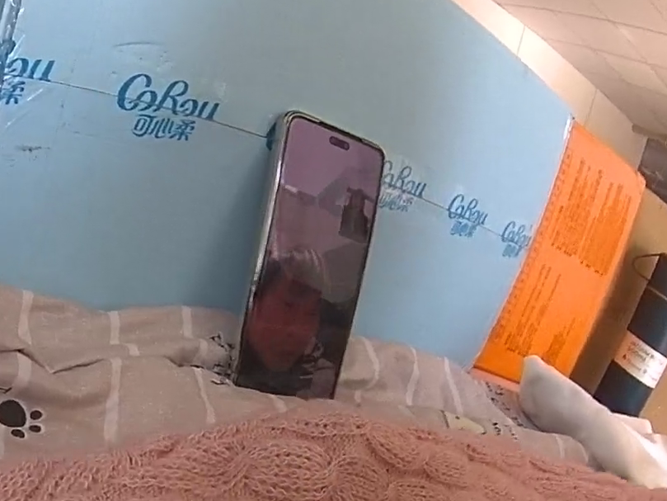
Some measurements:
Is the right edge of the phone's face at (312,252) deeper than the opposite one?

Yes

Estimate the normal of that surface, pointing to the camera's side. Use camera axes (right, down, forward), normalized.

(0.63, 0.09, -0.77)

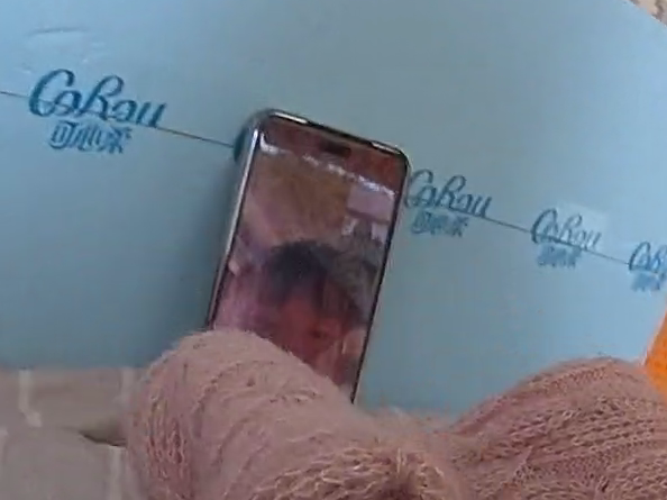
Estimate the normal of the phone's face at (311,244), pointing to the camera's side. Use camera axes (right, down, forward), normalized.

(0.43, 0.05, -0.90)

